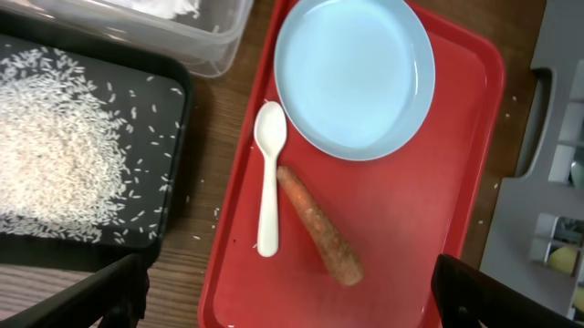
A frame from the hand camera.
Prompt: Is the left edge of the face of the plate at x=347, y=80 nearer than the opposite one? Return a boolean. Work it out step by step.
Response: Normal (right, down, forward): [0.26, 0.07, -0.96]
Result: true

